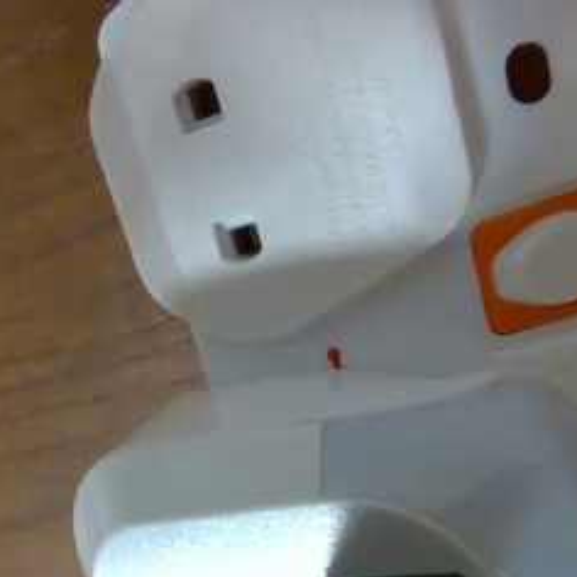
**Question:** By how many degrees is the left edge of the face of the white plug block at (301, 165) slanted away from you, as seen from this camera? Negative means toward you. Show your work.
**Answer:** Normal (right, down, forward): x=-0.29, y=0.20, z=-0.94
Result: 16

